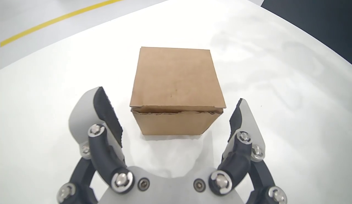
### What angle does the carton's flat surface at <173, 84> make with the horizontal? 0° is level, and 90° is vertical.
2 degrees.

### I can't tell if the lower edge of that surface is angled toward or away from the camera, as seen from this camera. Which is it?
Toward.

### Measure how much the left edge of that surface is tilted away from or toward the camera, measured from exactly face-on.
5 degrees toward.

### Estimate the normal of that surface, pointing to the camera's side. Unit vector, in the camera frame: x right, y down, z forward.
[0.08, -0.49, -0.87]

